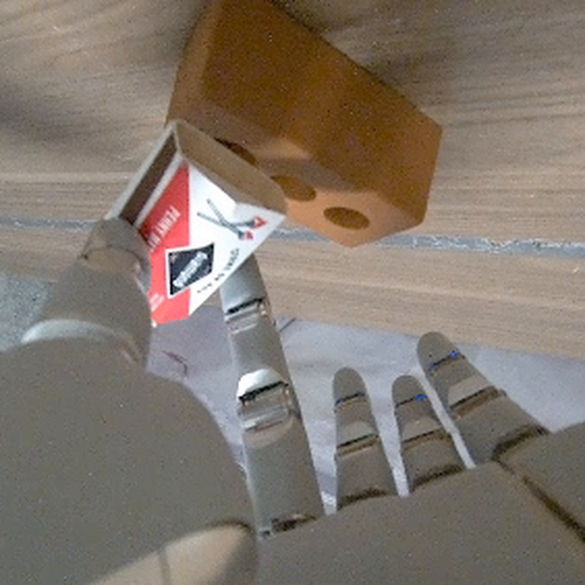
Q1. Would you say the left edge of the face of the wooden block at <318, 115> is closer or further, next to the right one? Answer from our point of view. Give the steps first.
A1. Normal (right, down, forward): (0.47, -0.06, -0.88)
Result: Closer.

